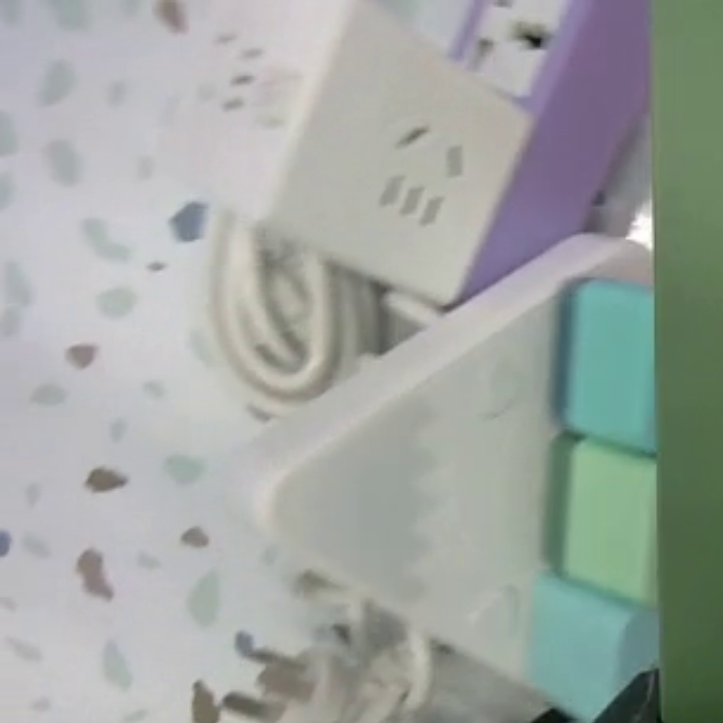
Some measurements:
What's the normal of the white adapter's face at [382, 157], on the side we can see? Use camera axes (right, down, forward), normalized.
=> (0.47, 0.35, -0.81)
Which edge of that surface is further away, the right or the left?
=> The right edge.
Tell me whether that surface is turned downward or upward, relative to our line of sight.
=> Downward.
